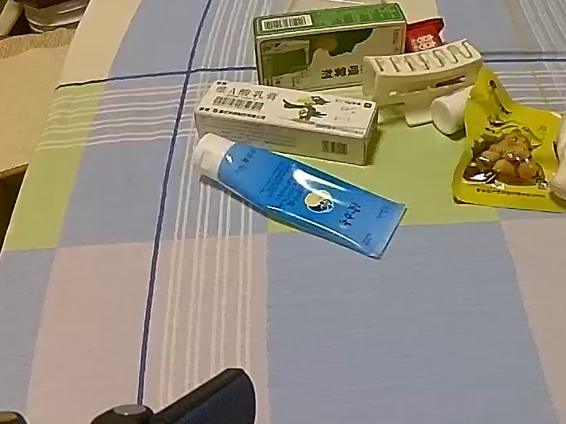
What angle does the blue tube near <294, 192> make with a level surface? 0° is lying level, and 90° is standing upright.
11°

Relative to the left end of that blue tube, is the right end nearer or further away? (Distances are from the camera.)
Nearer

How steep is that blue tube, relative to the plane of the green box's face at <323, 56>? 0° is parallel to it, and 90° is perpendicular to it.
32°

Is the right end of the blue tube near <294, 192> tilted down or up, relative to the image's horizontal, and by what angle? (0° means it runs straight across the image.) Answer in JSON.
{"direction": "down", "degrees": 24}

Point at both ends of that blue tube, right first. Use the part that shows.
<393, 236> and <195, 147>

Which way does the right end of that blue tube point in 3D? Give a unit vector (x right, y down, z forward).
(0.89, 0.40, -0.20)

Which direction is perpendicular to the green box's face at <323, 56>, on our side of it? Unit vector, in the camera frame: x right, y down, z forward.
(0.12, 0.70, -0.70)

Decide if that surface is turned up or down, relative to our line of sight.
Down

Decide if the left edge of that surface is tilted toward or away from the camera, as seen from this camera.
Toward

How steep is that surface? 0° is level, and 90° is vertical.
85°

